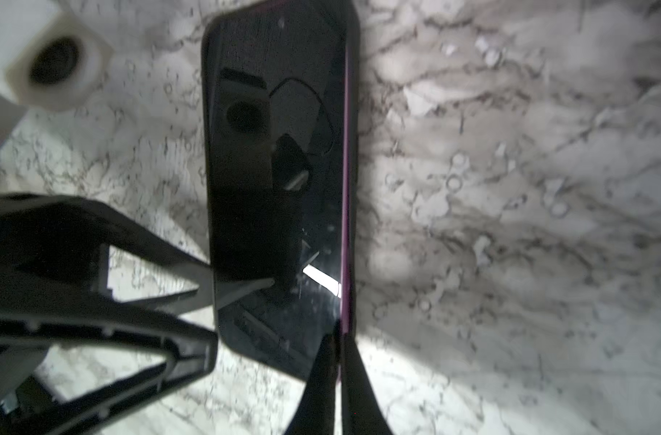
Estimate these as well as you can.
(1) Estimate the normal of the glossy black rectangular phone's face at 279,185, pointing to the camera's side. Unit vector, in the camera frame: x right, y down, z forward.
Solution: x=-0.38, y=0.16, z=-0.91
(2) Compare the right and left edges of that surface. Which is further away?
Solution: left
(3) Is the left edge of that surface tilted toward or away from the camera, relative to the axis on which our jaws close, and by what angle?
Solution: 21° away
